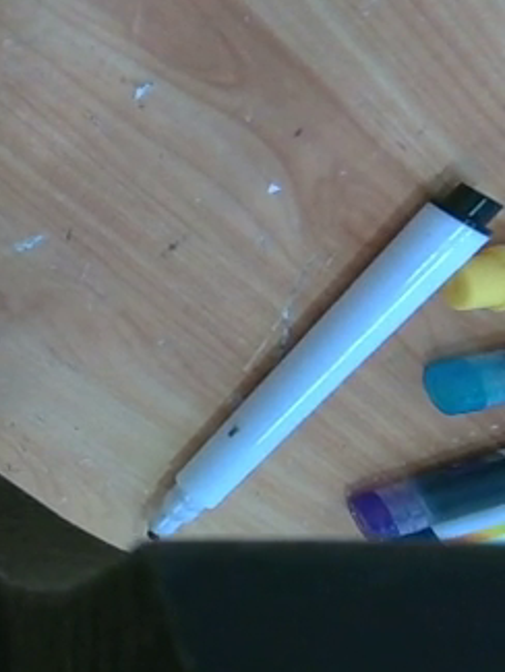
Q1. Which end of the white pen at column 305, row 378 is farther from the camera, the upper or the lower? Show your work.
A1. Ends: upper column 483, row 195; lower column 152, row 536
Axis, lower to upper (right, down, forward): x=0.61, y=-0.75, z=-0.25
Result: lower

